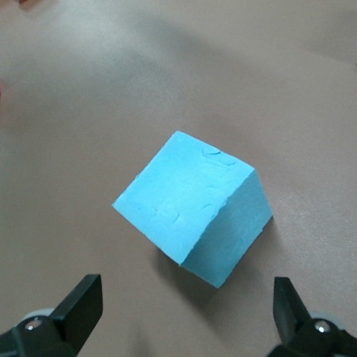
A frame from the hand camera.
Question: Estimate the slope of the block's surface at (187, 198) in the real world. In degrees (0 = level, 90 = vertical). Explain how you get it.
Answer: Normal (right, down, forward): (-0.41, -0.47, -0.78)
Up: (-0.40, -0.50, -0.77)
Result: 2 deg

